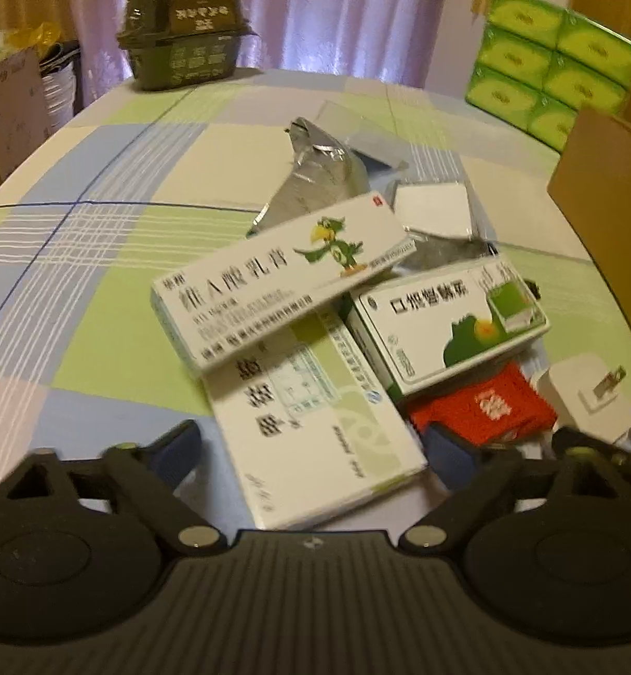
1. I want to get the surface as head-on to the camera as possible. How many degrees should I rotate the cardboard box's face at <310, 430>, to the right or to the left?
Turn it left by 6 degrees.
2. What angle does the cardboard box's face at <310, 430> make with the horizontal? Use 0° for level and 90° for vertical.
0 degrees.
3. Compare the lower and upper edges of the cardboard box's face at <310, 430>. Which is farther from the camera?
Upper.
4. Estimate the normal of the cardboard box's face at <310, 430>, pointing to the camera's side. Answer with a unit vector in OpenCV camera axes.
x=0.11, y=-0.60, z=-0.79
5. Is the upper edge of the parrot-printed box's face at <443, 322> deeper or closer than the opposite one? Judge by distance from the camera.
Deeper.
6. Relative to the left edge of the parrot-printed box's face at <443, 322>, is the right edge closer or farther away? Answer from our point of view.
Farther away.
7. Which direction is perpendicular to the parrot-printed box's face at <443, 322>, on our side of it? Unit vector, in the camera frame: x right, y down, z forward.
x=0.17, y=-0.50, z=-0.85
